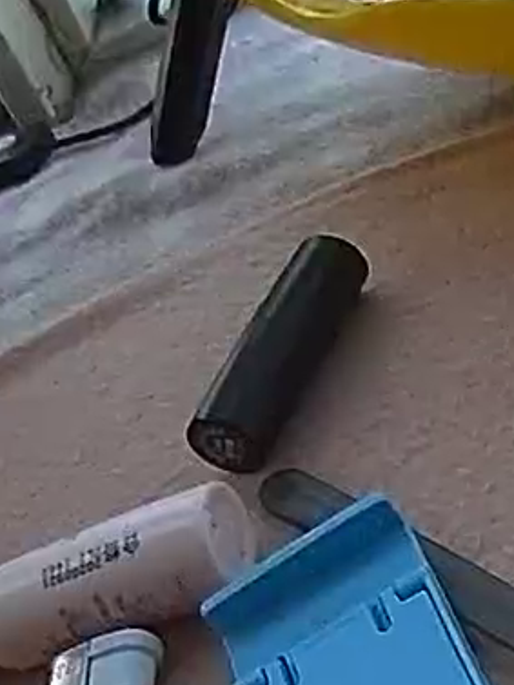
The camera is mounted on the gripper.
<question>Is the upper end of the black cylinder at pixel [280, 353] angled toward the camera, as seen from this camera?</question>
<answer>no</answer>
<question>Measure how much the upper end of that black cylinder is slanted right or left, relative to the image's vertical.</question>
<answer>28 degrees right</answer>
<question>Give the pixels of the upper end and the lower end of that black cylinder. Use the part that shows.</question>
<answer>[345, 238] and [221, 472]</answer>
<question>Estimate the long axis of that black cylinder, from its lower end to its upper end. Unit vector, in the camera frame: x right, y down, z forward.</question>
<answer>x=0.37, y=-0.74, z=0.56</answer>
